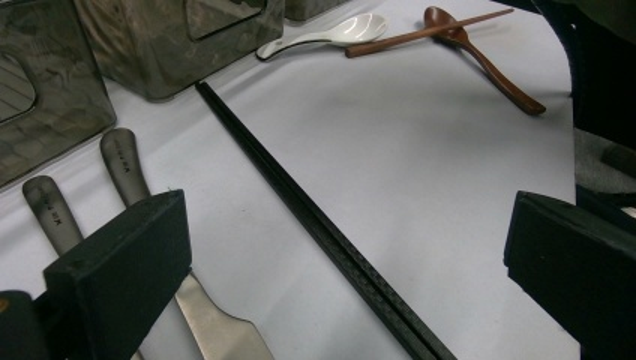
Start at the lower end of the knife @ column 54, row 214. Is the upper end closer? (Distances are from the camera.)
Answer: No
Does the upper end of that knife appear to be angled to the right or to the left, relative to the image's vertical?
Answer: Left
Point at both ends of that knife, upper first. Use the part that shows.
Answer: column 35, row 177 and column 71, row 250
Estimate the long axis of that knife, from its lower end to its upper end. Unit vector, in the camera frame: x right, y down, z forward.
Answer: x=-0.68, y=-0.59, z=0.44
